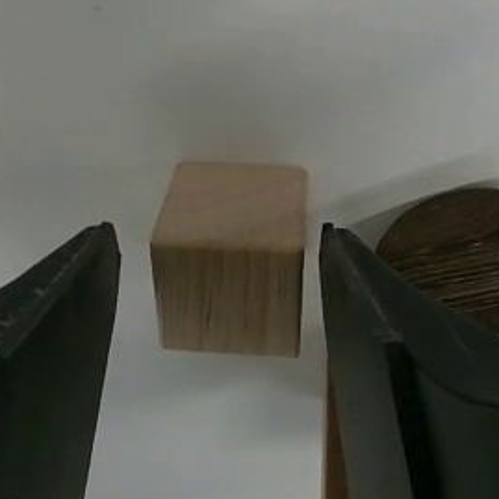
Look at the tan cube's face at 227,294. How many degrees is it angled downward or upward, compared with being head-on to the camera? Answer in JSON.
{"direction": "down", "degrees": 39}

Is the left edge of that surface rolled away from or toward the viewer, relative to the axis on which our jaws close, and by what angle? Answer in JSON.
{"direction": "away", "degrees": 4}

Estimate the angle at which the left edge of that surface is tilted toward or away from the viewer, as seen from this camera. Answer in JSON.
{"direction": "away", "degrees": 6}

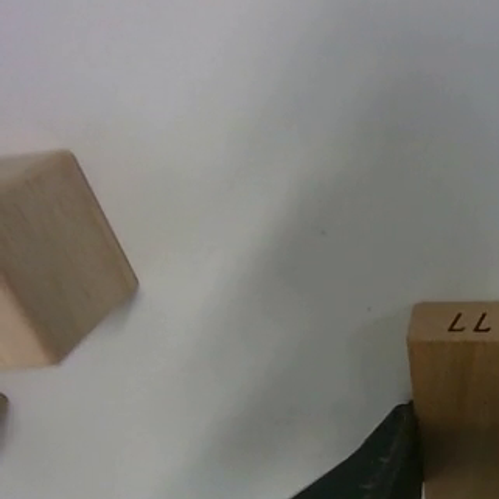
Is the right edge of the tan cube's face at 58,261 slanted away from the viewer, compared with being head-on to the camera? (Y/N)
Y

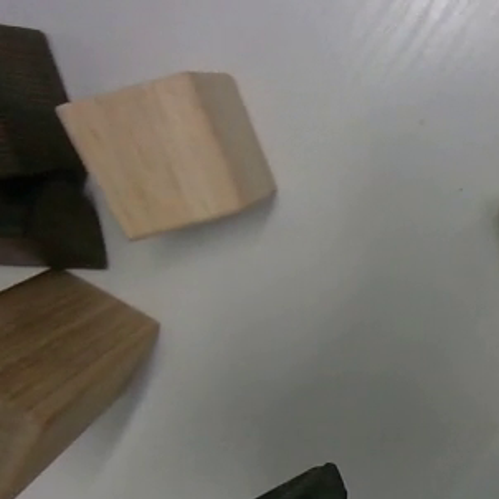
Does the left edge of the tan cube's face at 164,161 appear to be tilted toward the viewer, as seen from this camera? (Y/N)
N

